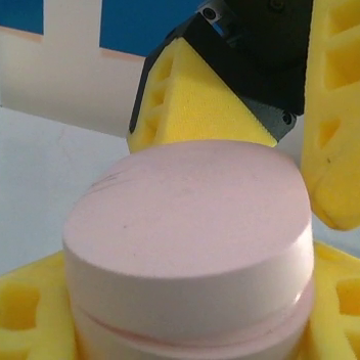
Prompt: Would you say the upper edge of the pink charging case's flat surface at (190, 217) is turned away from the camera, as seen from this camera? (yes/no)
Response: yes

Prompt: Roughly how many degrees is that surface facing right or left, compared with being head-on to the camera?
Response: 3° left

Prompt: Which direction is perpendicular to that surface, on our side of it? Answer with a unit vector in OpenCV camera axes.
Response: (-0.04, -0.90, -0.43)

